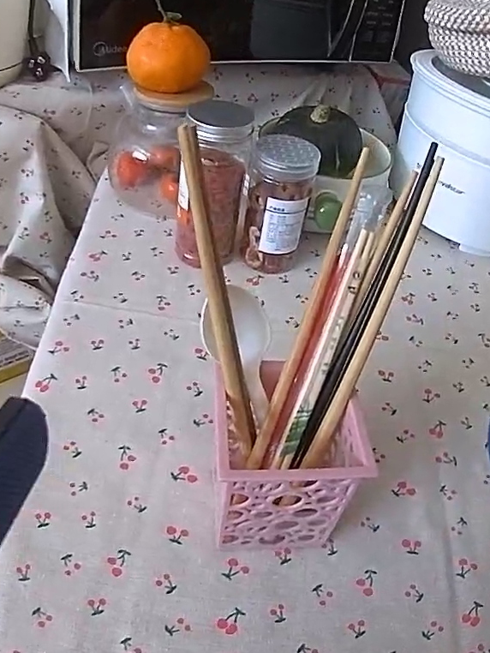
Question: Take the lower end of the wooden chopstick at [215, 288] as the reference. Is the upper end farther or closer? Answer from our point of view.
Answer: Closer.

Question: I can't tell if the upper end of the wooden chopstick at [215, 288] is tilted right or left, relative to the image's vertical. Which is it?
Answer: Left.

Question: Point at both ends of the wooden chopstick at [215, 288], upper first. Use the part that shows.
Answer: [184, 123] and [250, 451]

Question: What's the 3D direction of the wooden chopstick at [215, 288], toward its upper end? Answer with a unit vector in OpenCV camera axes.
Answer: [-0.16, -0.87, -0.47]

